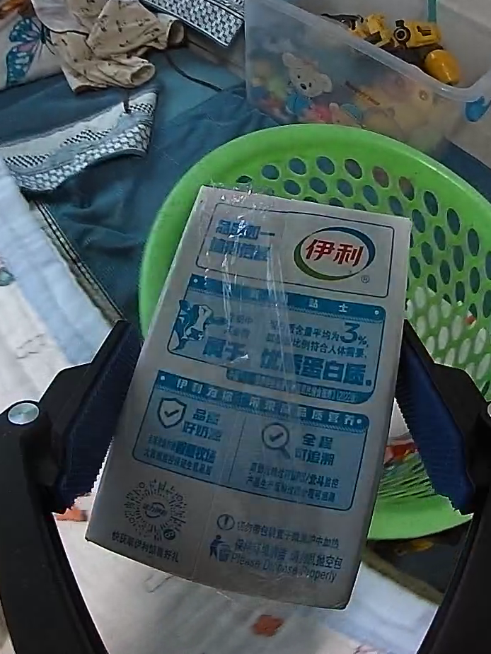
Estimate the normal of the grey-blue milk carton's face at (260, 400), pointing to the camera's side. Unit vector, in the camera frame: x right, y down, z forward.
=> [-0.07, -0.37, -0.93]
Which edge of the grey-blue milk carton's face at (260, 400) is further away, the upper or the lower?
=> The upper edge
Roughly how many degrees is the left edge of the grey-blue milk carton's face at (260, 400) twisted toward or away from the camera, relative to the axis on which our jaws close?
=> 3 deg away from the camera
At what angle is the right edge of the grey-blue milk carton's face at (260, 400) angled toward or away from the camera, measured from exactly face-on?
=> 3 deg toward the camera
